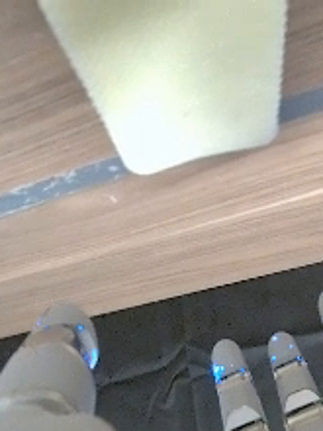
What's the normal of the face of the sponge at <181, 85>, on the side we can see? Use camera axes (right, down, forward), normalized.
(0.10, 0.87, -0.48)
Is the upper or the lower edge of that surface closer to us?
upper
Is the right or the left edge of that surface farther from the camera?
right
